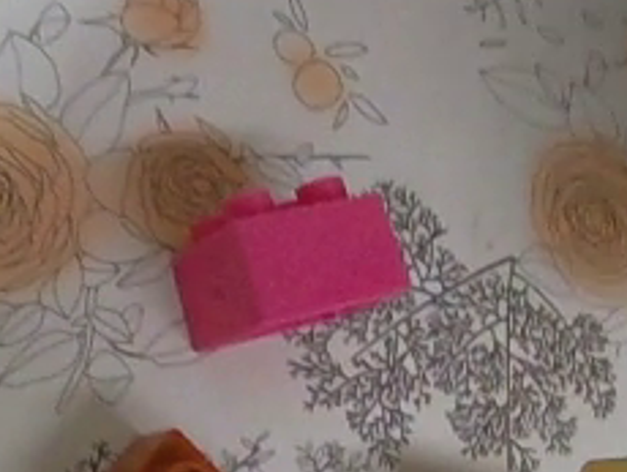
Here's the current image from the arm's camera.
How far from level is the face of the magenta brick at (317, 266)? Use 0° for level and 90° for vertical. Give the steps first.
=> Normal (right, down, forward): x=0.47, y=-0.24, z=-0.85
Up: x=0.47, y=-0.25, z=-0.85
Result: 0°.
